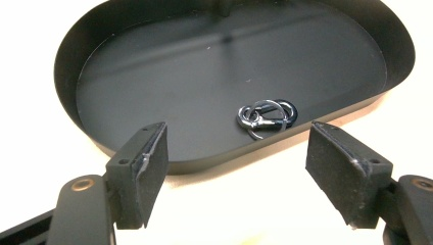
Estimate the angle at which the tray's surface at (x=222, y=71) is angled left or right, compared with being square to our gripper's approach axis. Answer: 10° right
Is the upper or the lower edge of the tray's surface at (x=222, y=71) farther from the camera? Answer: The upper edge
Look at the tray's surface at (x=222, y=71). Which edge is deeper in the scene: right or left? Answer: The right edge
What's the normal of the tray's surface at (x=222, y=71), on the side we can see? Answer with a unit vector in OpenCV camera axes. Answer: [0.12, -0.44, -0.89]
